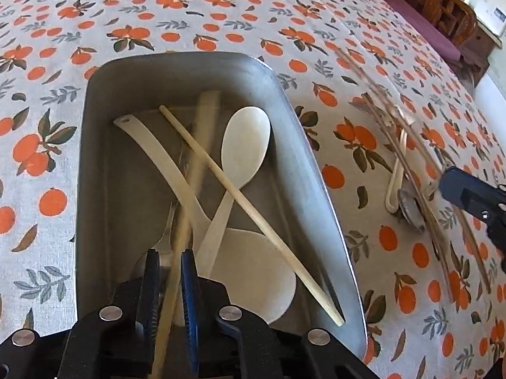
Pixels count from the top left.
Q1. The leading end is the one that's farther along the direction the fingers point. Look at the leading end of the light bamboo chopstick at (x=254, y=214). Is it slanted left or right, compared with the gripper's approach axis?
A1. Left

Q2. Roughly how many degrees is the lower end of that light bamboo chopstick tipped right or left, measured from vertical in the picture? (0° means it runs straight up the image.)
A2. 40 degrees right

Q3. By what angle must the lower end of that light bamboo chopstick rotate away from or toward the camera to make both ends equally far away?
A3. Turn it 27 degrees away from the camera

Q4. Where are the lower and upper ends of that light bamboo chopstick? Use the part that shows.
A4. (x=341, y=325) and (x=159, y=107)

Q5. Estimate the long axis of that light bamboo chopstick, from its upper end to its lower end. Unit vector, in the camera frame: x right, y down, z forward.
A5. [0.61, 0.67, -0.42]

